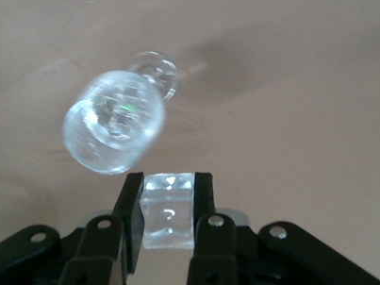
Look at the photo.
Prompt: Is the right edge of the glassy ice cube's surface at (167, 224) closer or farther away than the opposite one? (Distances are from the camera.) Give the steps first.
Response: Normal (right, down, forward): x=-0.25, y=0.20, z=-0.95
Result: Closer

